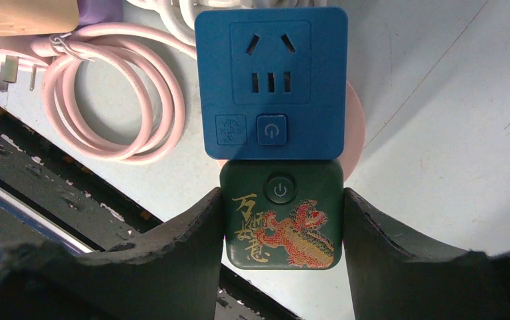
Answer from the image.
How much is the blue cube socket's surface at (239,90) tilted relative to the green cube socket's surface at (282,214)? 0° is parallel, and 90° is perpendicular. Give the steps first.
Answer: Normal (right, down, forward): [-0.14, 0.30, -0.94]
Other normal: [-0.14, 0.27, -0.95]
Result: 2°
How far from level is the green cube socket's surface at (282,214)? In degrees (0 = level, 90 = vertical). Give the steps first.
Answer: Normal (right, down, forward): [-0.14, 0.27, -0.95]
Up: [-0.18, 0.30, -0.94]
Result: 3°
